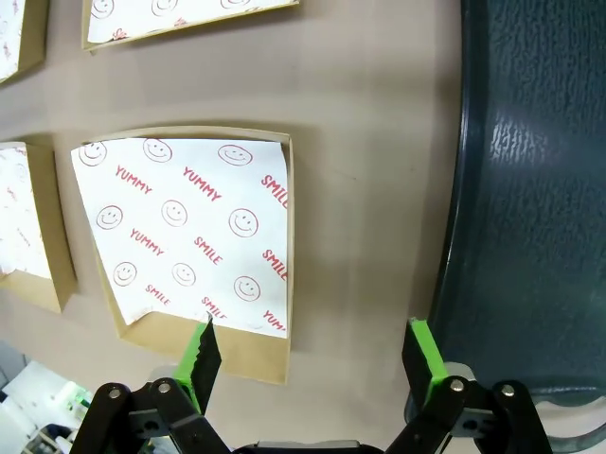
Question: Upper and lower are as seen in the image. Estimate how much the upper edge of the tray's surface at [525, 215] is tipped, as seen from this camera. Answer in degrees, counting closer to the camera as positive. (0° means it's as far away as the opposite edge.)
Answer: 18

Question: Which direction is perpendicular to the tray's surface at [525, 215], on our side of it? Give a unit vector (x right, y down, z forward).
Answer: [-0.24, 0.33, -0.92]

